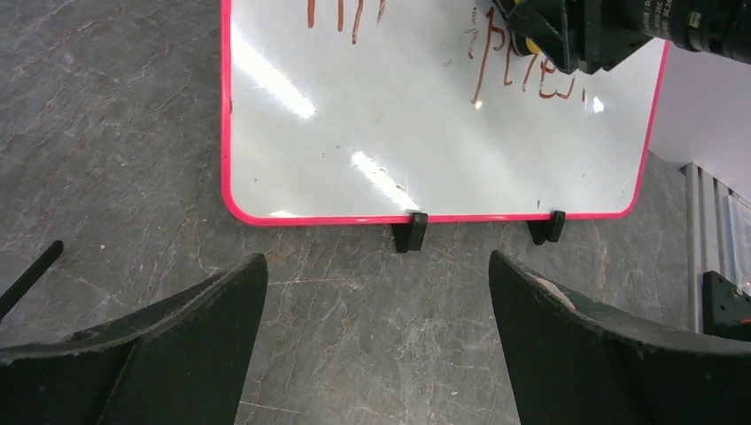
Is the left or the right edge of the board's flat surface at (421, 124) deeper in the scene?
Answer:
right
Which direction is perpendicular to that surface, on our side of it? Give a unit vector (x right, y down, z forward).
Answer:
(0.39, 0.21, -0.90)
